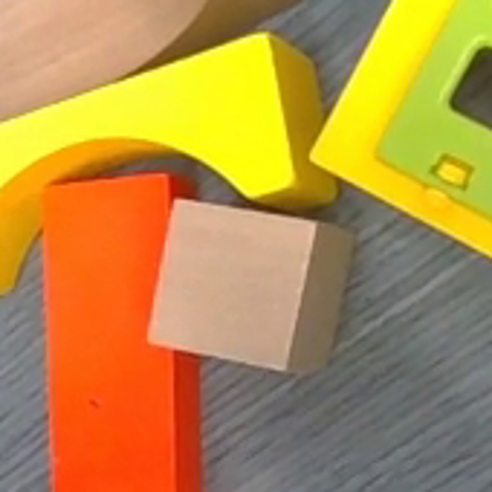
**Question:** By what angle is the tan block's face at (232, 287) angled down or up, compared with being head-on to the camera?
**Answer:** up by 2°

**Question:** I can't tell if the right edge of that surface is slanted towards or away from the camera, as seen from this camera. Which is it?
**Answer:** towards

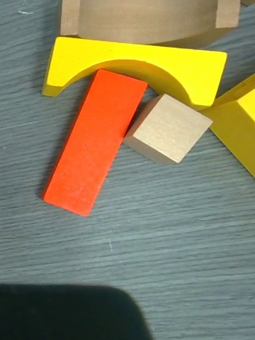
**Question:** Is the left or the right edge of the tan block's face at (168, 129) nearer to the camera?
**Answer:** left

